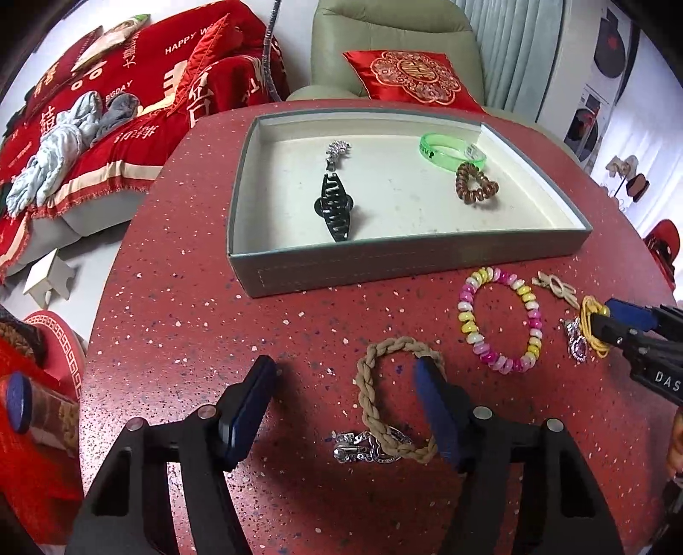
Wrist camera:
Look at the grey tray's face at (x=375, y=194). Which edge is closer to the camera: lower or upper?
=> lower
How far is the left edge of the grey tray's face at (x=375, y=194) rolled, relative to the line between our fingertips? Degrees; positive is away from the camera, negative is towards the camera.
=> -1
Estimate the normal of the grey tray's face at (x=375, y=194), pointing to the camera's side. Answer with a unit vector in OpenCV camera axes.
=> [0.02, -0.59, -0.81]
